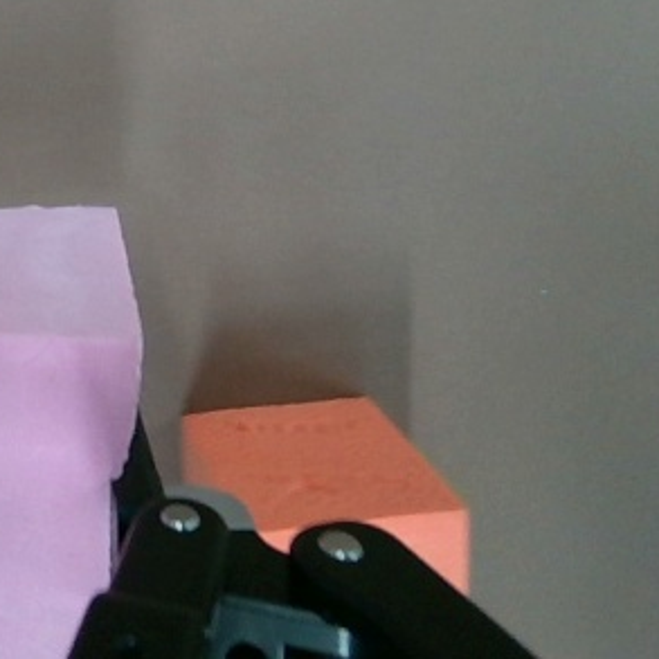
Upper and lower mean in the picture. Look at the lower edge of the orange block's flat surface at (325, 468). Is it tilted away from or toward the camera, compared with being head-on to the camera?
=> Toward
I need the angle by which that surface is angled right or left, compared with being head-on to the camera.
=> 2° right
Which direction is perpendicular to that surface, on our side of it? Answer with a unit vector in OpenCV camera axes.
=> x=0.00, y=-0.92, z=-0.40
